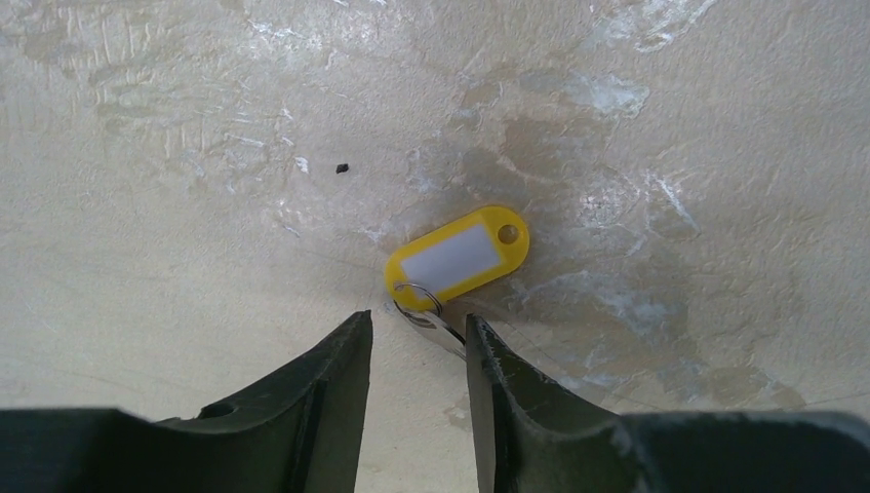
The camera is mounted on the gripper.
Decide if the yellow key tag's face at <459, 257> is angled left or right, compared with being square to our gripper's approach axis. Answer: left
